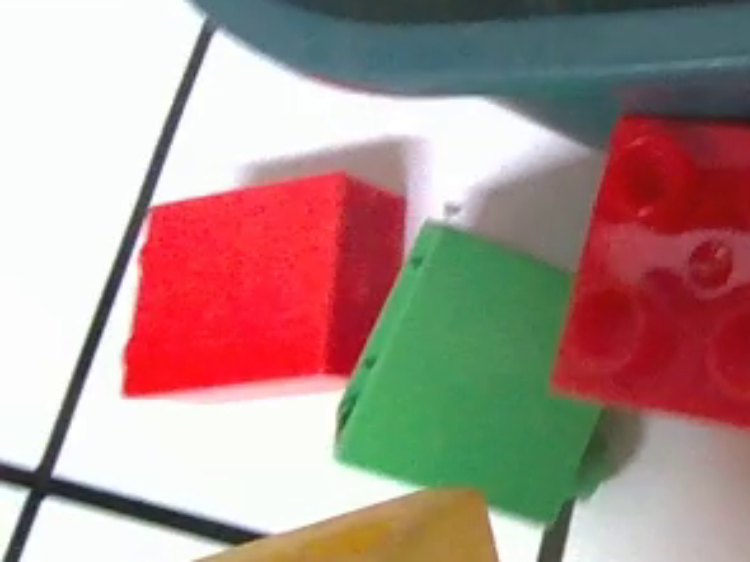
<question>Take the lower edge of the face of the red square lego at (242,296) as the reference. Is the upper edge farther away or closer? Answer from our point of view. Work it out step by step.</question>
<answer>Normal (right, down, forward): [-0.64, -0.22, -0.74]
Result: Farther away.</answer>
